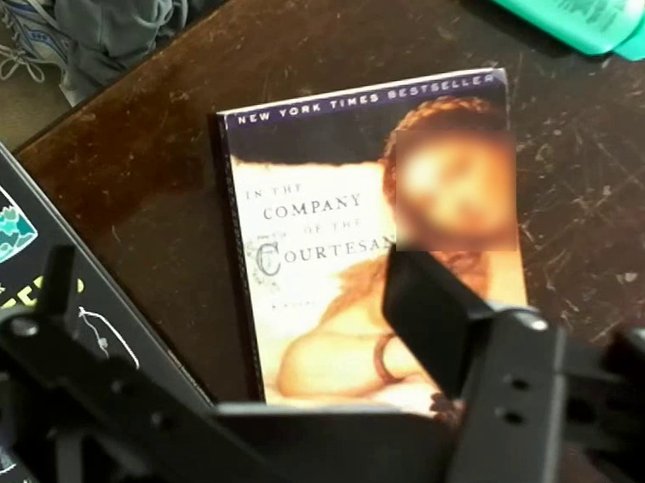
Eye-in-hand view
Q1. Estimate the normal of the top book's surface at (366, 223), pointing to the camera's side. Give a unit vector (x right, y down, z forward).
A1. x=0.31, y=0.19, z=-0.93

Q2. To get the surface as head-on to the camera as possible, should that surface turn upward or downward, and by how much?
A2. Turn it 10° up.

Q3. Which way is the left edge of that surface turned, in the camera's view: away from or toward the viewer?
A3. Toward.

